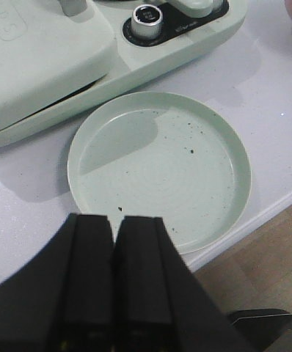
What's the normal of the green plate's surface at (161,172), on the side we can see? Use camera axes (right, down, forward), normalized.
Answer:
(0.10, -0.42, -0.90)
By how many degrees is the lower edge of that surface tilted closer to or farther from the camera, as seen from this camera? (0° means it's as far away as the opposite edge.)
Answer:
Closer by 26 deg.
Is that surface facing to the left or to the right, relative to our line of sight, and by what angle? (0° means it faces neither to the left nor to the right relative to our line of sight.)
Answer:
Right by 9 deg.
